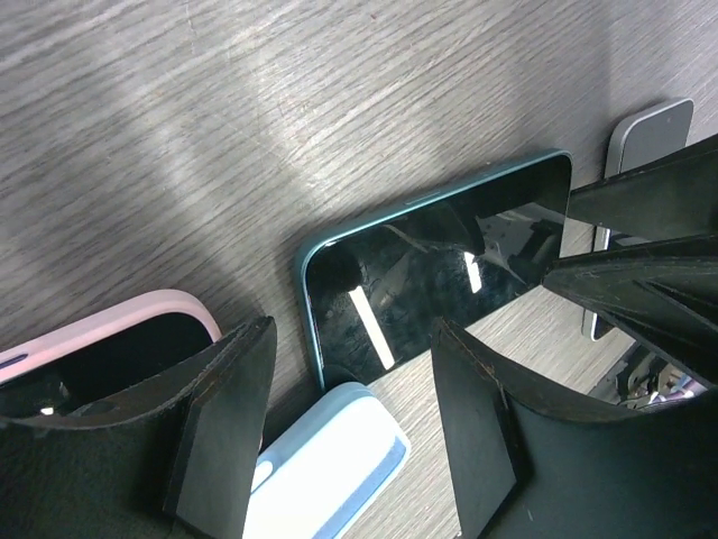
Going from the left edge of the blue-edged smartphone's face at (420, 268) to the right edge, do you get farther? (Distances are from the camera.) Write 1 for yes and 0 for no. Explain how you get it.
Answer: Normal (right, down, forward): [0.55, 0.34, -0.76]
Result: 1
